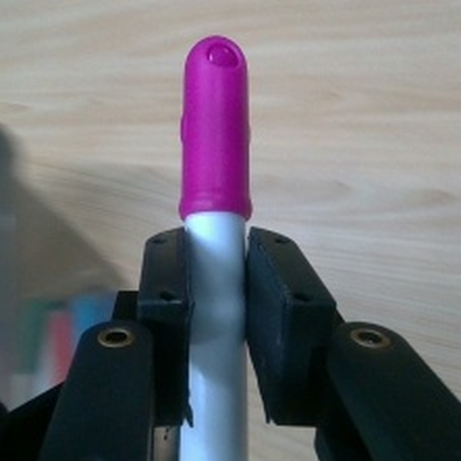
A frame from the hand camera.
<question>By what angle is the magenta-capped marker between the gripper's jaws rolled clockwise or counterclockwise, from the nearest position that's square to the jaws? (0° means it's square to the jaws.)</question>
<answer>2 degrees counterclockwise.</answer>
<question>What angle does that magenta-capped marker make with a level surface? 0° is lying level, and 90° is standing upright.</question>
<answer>16 degrees.</answer>
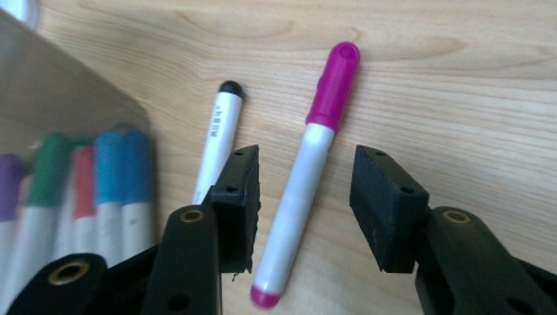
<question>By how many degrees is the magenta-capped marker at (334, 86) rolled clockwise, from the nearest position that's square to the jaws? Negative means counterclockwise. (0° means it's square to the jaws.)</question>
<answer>21</answer>
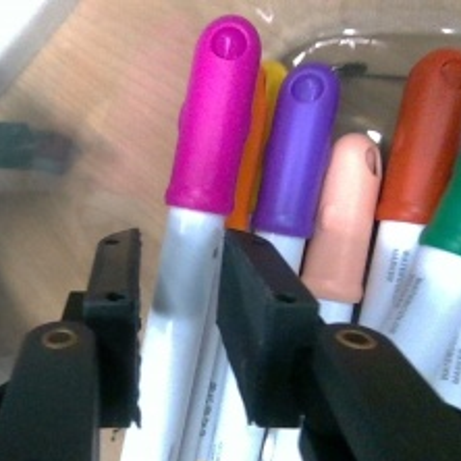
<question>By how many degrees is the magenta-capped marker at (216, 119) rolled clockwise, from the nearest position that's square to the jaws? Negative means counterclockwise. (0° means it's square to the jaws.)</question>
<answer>9</answer>
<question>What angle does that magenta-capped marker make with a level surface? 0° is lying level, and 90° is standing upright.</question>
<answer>2 degrees.</answer>
